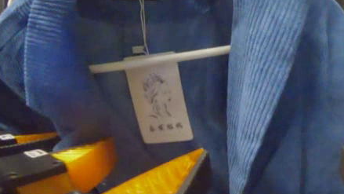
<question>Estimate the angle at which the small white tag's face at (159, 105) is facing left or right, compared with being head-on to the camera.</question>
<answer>right by 2°</answer>
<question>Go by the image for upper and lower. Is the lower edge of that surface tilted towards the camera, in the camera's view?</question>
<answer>no</answer>
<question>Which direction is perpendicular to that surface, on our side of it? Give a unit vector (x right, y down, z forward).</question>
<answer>(0.07, 0.43, -0.90)</answer>
